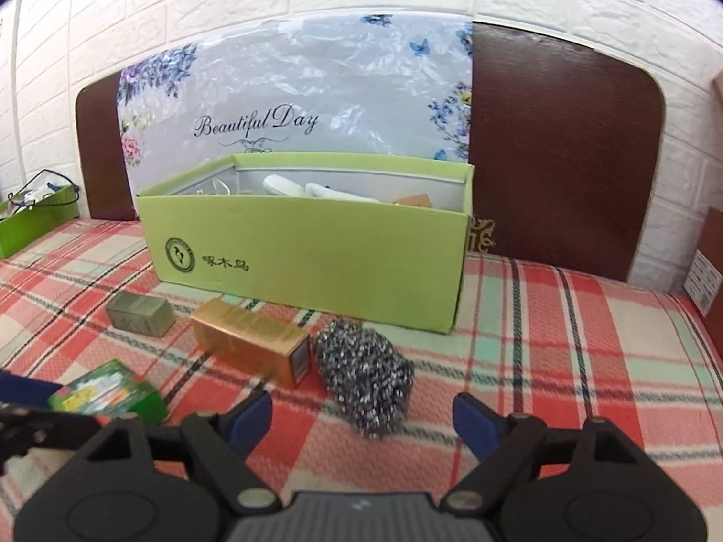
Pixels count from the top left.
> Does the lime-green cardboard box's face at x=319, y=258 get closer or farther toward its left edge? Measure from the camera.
Farther
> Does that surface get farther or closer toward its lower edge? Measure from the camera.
Farther
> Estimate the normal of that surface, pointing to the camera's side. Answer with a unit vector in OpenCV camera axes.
x=-0.29, y=0.50, z=-0.81
